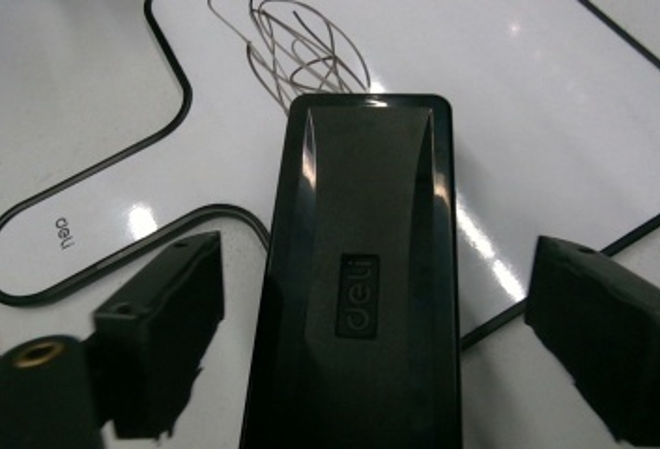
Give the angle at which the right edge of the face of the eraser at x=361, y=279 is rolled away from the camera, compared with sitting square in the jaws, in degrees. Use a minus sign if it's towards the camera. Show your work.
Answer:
Normal (right, down, forward): x=-0.10, y=-0.40, z=-0.91
Line between the fingertips: x=1.00, y=0.01, z=0.00
Result: -6
